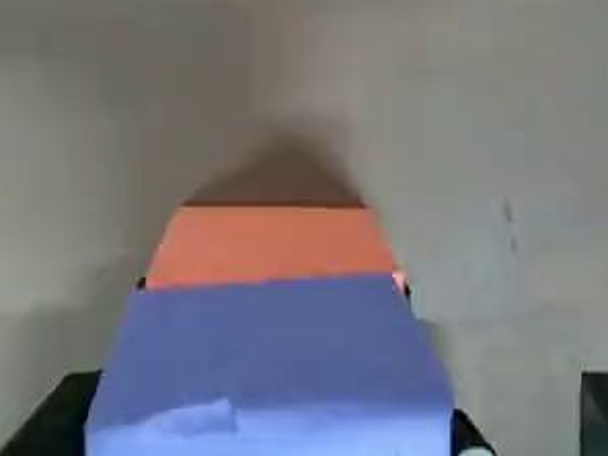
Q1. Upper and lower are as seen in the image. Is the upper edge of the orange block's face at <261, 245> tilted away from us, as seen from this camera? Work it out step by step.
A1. Normal (right, down, forward): [-0.01, -0.97, -0.24]
Result: yes

